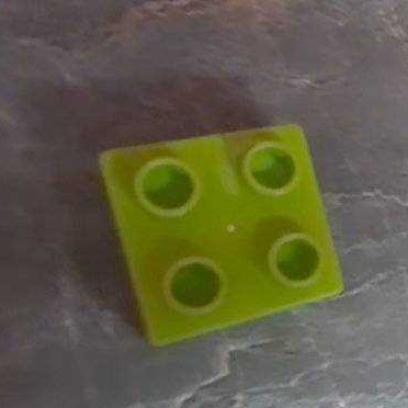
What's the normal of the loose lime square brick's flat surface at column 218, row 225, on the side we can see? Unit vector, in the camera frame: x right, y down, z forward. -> [0.09, -0.15, -0.98]
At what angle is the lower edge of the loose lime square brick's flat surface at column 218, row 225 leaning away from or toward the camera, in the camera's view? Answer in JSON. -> {"direction": "toward", "degrees": 8}
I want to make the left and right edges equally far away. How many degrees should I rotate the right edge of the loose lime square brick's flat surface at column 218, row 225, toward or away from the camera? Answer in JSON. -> {"turn": "toward", "degrees": 6}
